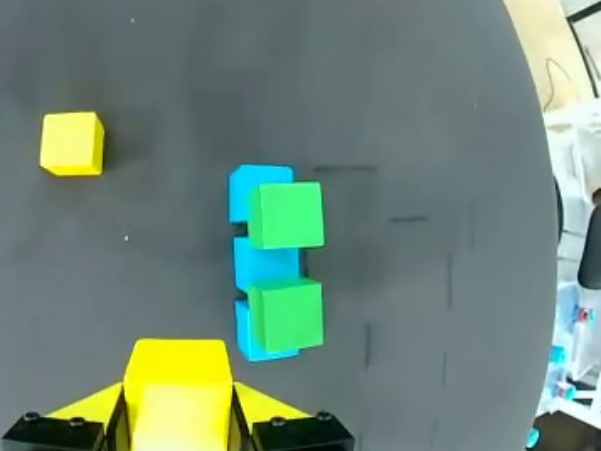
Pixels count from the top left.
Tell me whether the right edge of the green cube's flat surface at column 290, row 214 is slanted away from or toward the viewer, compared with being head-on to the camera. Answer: away from the viewer
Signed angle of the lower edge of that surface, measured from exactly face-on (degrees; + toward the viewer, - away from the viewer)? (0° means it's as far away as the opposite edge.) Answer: 4
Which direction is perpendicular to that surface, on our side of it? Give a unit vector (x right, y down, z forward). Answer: (0.35, -0.03, -0.93)
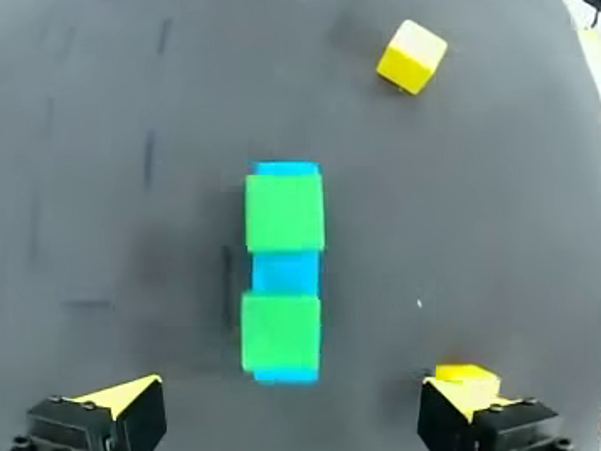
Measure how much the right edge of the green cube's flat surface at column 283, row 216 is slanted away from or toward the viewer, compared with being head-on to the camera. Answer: 1° away from the viewer
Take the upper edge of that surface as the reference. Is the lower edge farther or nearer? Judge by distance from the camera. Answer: nearer
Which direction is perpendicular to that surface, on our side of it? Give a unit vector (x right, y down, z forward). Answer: (0.06, -0.13, -0.99)
